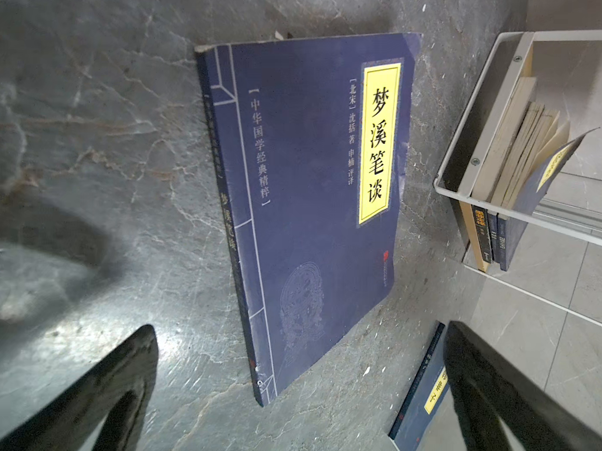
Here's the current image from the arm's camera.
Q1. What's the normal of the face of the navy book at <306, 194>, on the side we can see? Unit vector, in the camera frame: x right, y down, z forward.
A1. x=0.65, y=0.37, z=-0.66

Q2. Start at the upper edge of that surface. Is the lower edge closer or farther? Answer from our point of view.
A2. farther

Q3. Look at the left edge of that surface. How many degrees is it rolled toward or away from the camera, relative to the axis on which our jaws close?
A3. toward by 40°

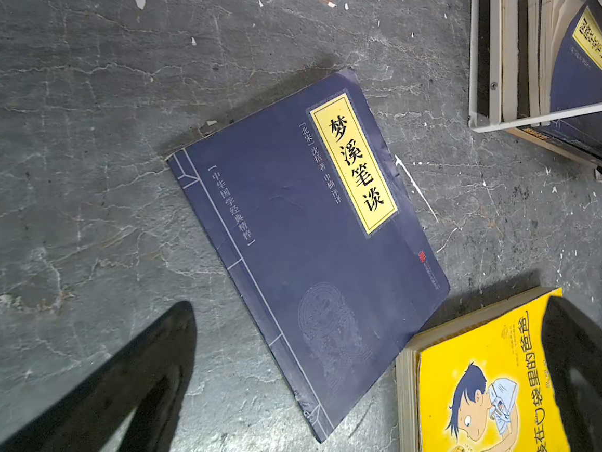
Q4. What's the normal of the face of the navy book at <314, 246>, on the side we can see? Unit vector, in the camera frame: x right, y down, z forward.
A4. x=0.36, y=0.09, z=-0.93

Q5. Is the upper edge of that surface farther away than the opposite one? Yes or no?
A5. no

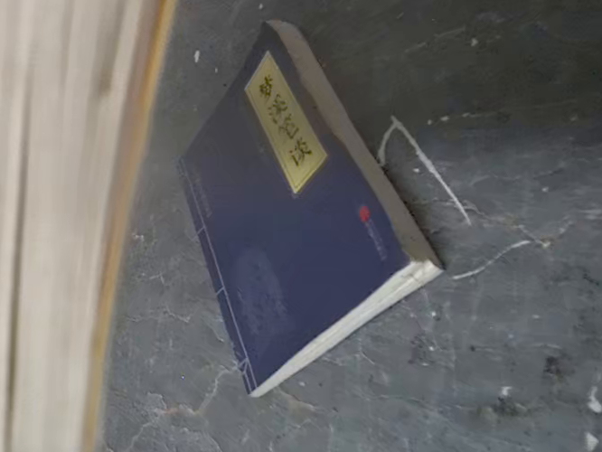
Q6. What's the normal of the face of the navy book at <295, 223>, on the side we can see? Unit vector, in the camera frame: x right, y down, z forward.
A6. x=-0.76, y=-0.16, z=-0.62

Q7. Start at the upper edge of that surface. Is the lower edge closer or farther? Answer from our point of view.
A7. closer

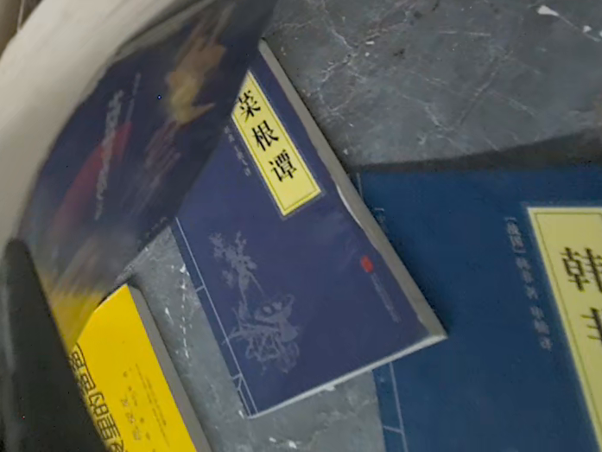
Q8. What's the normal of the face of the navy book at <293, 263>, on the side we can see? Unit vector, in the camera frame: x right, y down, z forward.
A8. x=-0.56, y=-0.02, z=-0.83

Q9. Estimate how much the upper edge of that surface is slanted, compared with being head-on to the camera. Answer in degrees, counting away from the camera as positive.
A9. 0

